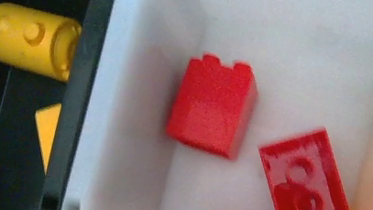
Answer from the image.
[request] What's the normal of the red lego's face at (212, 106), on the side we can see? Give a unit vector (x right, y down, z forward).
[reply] x=-0.21, y=-0.26, z=-0.94
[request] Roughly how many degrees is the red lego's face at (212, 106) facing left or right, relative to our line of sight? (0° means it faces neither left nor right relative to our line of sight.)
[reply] 9 deg left.
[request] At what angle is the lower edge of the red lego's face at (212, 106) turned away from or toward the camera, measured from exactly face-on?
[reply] 15 deg toward.
